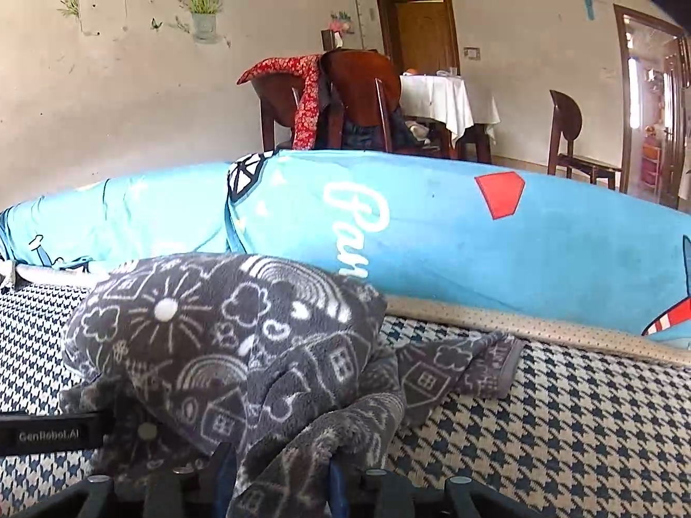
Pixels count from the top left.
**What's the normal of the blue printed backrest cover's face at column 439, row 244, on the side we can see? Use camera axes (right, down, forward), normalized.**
[-0.27, 0.07, -0.96]

